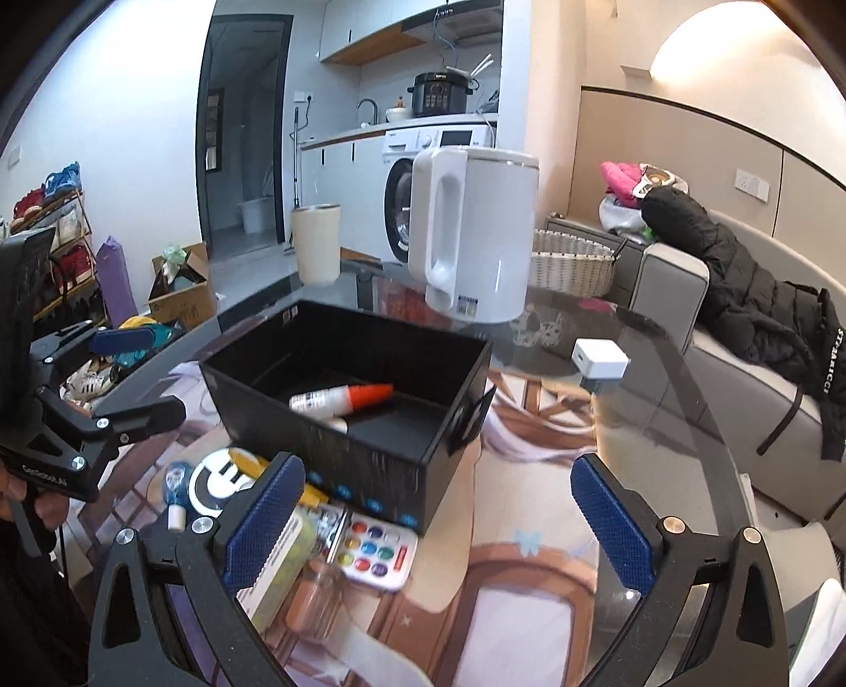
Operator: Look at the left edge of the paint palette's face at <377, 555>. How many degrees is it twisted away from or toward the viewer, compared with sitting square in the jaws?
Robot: 4° toward the viewer
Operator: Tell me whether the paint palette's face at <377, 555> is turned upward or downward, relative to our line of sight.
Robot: upward
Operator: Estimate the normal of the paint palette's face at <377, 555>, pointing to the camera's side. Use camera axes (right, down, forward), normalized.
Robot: [0.04, -0.86, -0.50]
